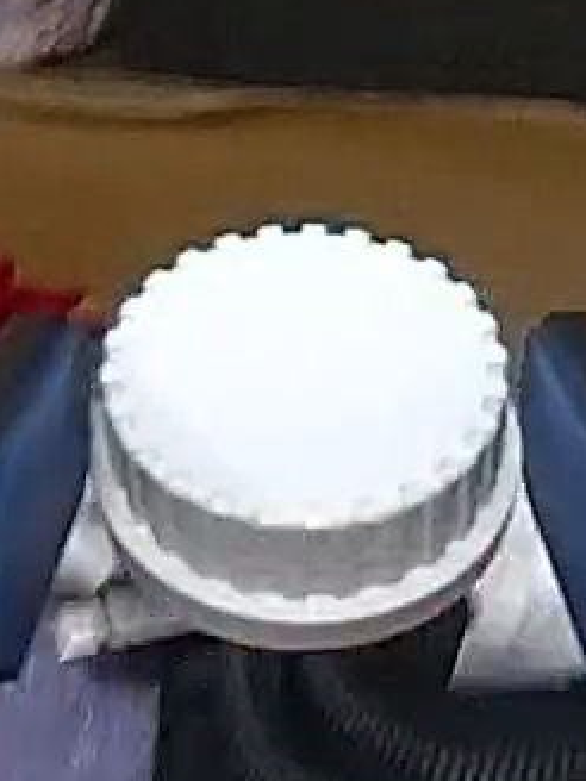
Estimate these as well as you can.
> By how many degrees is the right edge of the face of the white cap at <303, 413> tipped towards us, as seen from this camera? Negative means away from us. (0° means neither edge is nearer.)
3
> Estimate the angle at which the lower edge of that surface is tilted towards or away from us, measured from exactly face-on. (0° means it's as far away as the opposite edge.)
towards by 37 degrees
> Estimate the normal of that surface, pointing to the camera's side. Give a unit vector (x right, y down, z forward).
x=-0.05, y=-0.61, z=-0.79
